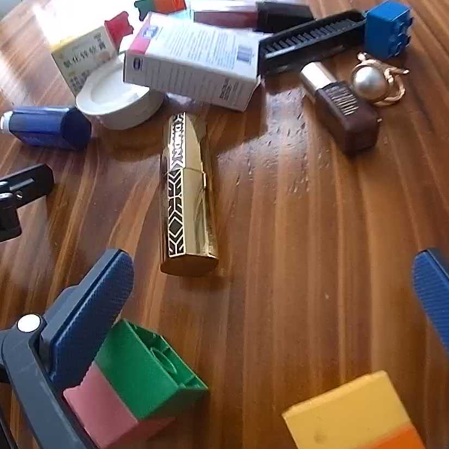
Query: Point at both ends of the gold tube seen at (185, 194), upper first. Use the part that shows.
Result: (185, 113) and (188, 276)
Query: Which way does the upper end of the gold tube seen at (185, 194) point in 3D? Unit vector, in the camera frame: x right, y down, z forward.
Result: x=-0.09, y=-0.86, z=0.50
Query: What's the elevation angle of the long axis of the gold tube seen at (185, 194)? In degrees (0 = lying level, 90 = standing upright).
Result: 0°.
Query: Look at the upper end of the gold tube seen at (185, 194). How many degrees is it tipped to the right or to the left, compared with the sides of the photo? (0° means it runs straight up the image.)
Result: 1° left.
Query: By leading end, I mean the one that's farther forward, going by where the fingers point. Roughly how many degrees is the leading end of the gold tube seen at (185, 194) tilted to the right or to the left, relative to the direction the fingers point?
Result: 12° left.
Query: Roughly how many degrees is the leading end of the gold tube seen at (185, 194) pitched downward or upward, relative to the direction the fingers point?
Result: 34° up.
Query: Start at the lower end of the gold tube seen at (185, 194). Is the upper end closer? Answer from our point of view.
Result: No.
